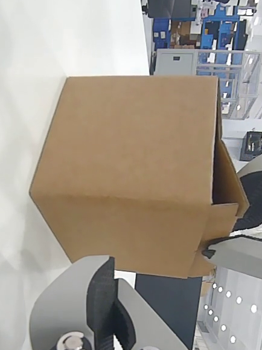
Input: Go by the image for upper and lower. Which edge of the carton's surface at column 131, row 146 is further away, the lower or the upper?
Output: upper
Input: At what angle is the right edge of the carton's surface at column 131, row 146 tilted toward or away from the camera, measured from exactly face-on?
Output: toward by 5°
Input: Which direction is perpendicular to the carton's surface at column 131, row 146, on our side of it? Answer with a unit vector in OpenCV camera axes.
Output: [-0.06, -0.66, -0.75]
